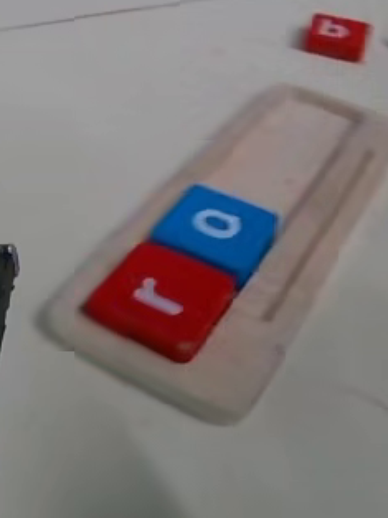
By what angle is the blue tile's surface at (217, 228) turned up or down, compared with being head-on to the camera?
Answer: up by 49 degrees
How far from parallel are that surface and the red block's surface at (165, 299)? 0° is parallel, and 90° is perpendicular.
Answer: 1 degree
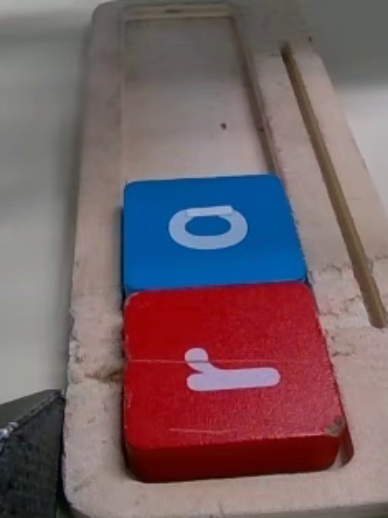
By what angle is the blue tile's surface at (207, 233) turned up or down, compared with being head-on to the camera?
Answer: up by 51 degrees
